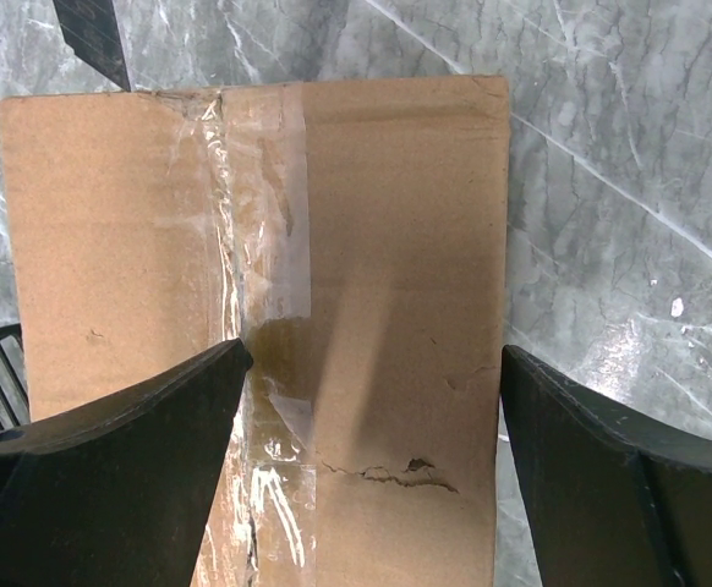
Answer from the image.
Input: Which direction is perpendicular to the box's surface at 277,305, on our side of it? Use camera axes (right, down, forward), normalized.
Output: (-0.28, 0.14, -0.95)
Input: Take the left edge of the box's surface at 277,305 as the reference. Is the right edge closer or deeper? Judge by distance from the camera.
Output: closer
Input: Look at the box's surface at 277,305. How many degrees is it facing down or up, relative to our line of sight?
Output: 10 deg down
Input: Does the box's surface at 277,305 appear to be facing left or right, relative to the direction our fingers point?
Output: left
